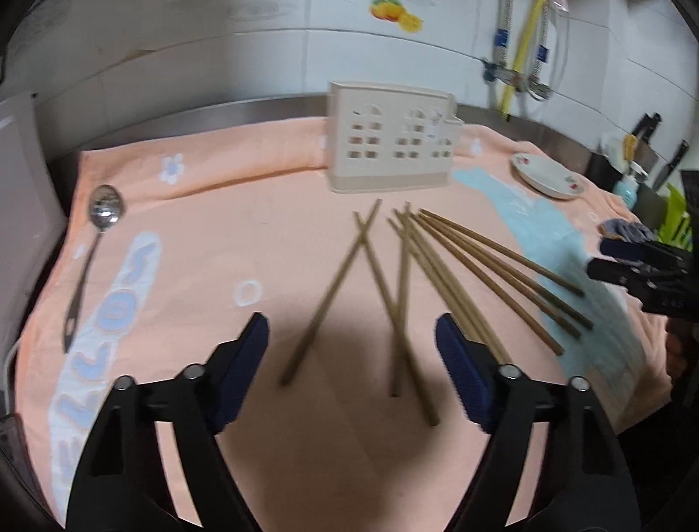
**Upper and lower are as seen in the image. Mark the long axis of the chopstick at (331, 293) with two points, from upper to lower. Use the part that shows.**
(380, 199) and (282, 385)

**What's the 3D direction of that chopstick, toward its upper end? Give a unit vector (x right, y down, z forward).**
x=0.33, y=-0.64, z=0.69

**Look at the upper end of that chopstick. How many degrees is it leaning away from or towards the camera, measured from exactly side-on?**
away from the camera by 44 degrees

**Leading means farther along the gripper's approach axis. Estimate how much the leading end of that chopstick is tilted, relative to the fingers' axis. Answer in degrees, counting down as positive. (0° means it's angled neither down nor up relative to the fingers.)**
-23

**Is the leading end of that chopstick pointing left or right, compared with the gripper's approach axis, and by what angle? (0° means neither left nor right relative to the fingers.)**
right by 21 degrees

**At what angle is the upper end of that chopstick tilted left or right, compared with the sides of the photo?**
right by 28 degrees

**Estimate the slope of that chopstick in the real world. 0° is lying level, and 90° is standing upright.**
0 degrees

